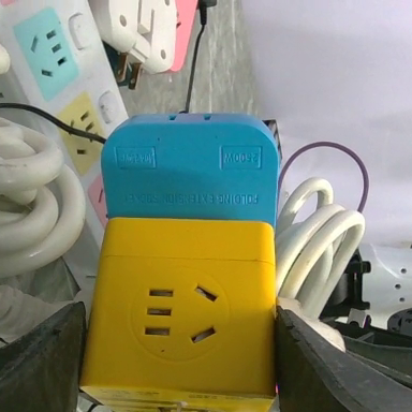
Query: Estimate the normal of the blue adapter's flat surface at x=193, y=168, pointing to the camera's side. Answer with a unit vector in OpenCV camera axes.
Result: (-0.05, 0.17, -0.98)
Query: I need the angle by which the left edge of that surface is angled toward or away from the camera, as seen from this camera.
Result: 5 degrees away.
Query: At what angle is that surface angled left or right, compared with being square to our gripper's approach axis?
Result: 4 degrees left.
